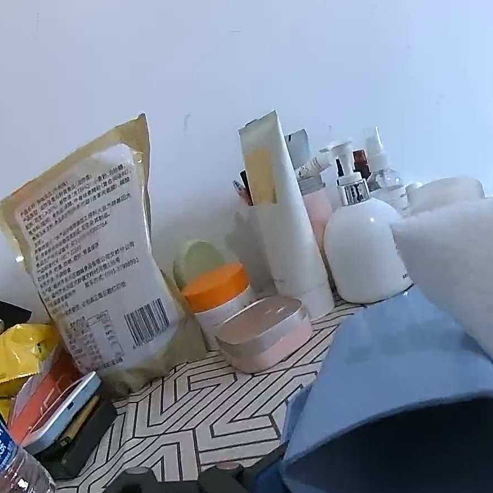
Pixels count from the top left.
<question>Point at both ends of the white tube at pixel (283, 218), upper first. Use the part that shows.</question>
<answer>(256, 116) and (314, 319)</answer>
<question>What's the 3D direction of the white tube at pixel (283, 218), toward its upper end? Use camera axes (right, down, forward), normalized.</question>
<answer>x=-0.33, y=-0.94, z=-0.09</answer>
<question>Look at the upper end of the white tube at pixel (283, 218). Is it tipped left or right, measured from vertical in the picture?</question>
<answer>left</answer>
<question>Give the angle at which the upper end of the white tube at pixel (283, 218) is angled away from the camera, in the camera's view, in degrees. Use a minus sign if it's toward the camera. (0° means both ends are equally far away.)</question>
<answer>-4</answer>
